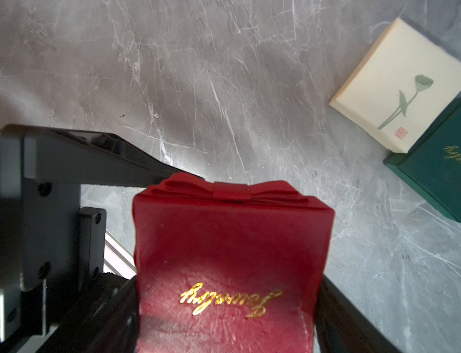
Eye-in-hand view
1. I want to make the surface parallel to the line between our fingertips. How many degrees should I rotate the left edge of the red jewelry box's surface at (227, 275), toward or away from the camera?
Turn it away from the camera by 1°
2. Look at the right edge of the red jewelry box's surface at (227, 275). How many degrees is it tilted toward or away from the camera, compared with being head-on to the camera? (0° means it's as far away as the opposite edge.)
0°
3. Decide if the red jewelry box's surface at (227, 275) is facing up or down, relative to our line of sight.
Down
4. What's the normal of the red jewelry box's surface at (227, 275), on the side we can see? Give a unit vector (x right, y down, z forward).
(0.02, 0.15, -0.99)
